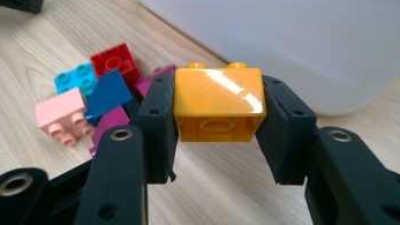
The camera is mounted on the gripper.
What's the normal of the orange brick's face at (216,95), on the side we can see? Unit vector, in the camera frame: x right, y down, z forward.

(-0.05, -0.39, -0.92)

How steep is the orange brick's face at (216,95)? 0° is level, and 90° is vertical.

6°

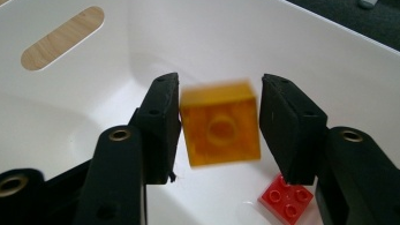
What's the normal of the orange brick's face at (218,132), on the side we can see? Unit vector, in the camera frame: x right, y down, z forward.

(0.00, 0.41, -0.91)

